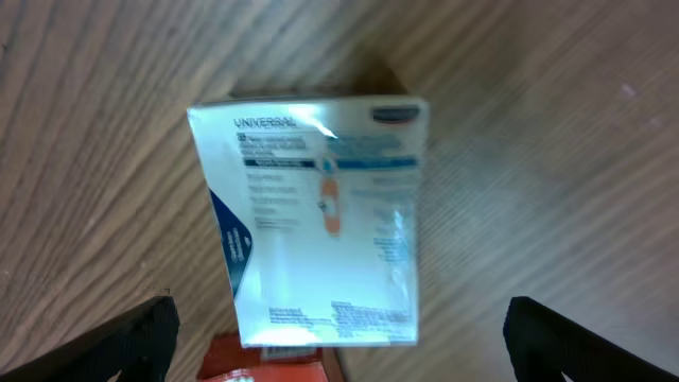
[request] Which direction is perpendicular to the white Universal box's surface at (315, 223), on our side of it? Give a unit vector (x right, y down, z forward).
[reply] (-0.12, 0.42, -0.90)
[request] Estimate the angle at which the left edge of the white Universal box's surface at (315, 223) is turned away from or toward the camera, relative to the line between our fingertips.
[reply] away by 7°
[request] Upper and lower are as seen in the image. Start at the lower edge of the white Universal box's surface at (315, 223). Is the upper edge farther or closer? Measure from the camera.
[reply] closer
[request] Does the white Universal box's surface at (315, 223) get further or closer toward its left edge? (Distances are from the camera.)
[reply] further
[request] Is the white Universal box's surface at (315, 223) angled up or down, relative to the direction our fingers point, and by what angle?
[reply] 0°
